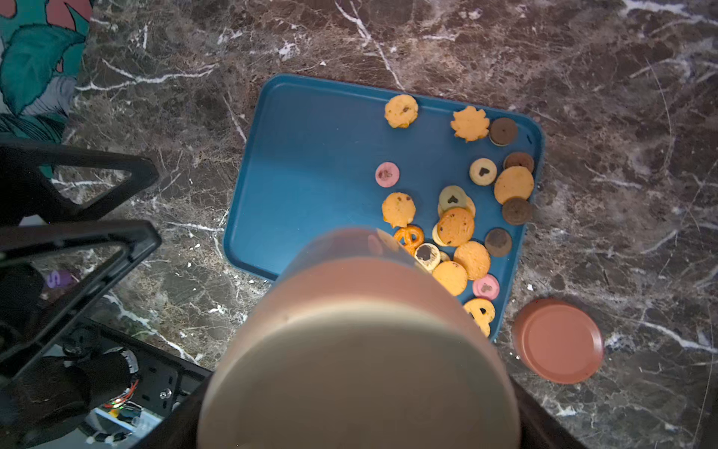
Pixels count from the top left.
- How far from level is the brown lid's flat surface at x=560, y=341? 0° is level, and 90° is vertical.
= 2 degrees
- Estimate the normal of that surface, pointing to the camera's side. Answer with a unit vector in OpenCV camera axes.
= [-0.19, -0.09, -0.98]
